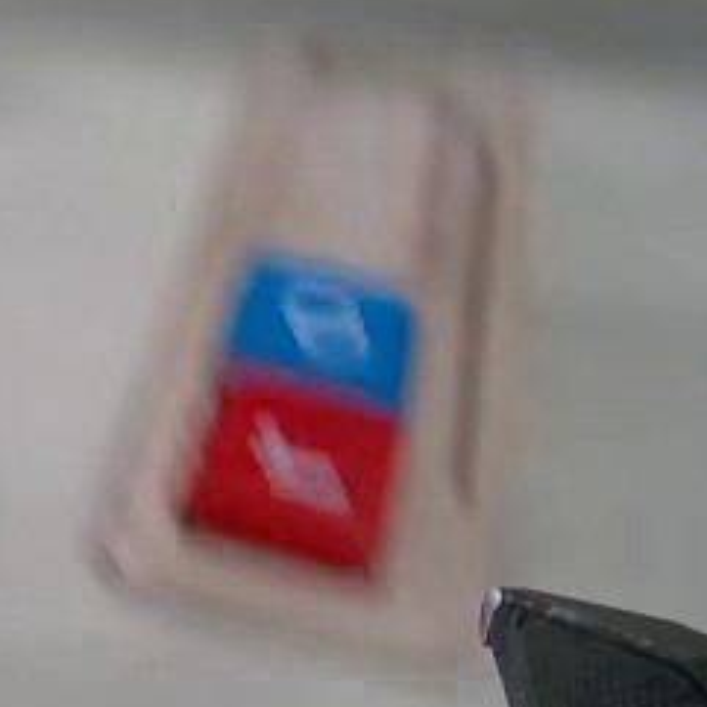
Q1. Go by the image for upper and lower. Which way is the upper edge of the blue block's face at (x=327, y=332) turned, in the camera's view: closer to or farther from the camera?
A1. farther

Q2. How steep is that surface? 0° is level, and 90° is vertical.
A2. 0 degrees

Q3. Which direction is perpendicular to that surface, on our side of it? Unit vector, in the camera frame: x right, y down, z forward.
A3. [0.30, -0.73, -0.62]

